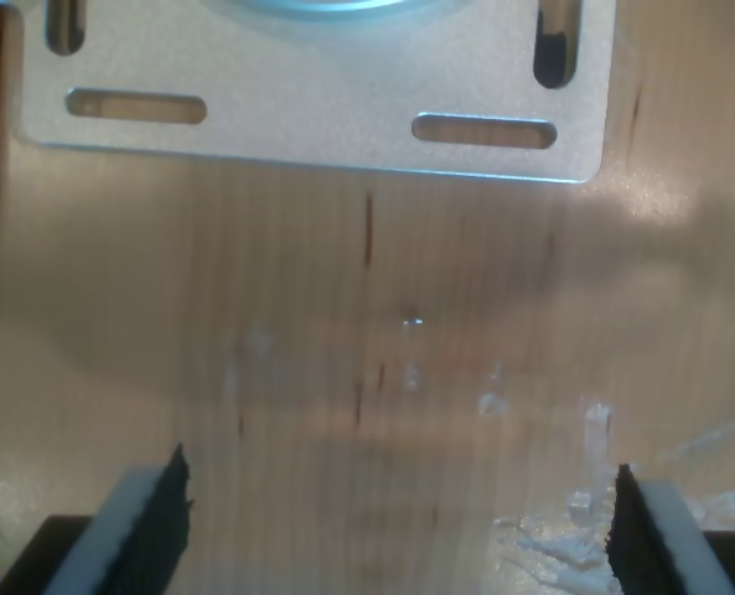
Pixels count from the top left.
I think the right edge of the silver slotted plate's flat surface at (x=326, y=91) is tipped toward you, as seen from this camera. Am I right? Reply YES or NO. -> YES
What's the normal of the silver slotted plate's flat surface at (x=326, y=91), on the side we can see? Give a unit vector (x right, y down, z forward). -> [-0.09, 0.13, -0.99]
